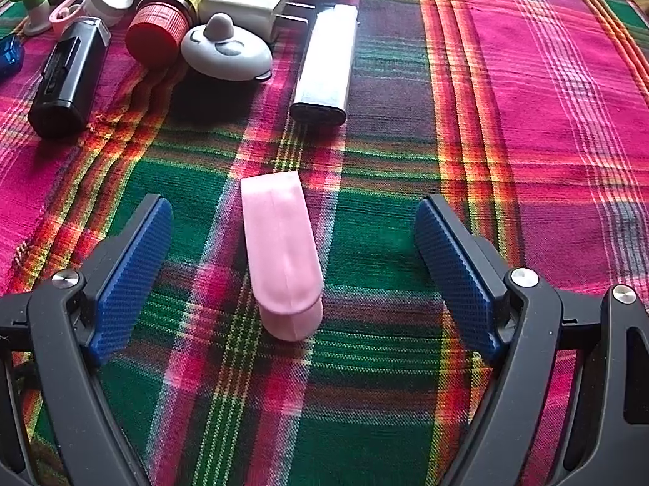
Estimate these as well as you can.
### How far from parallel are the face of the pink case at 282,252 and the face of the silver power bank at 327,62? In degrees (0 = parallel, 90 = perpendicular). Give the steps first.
Normal (right, down, forward): (0.00, -0.48, -0.88)
Other normal: (0.05, -0.39, -0.92)
Result: 7°

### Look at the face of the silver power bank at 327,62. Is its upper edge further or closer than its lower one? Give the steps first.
Normal (right, down, forward): (0.05, -0.39, -0.92)
Result: further

